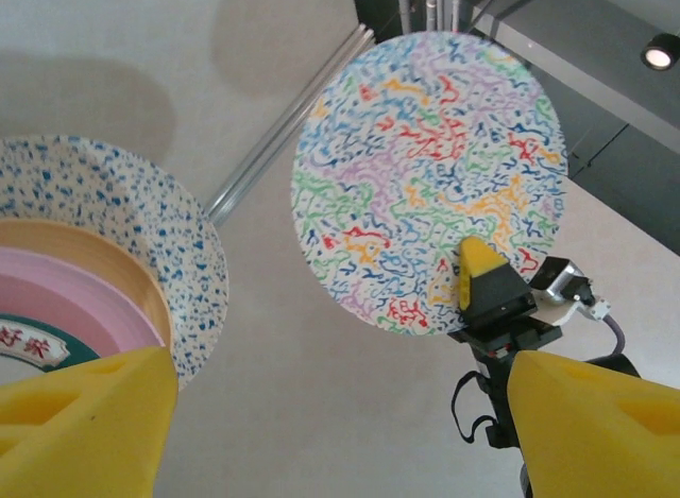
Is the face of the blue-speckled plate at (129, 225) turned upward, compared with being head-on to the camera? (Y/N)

N

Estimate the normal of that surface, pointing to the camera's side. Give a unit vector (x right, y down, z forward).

(0.35, 0.20, -0.92)

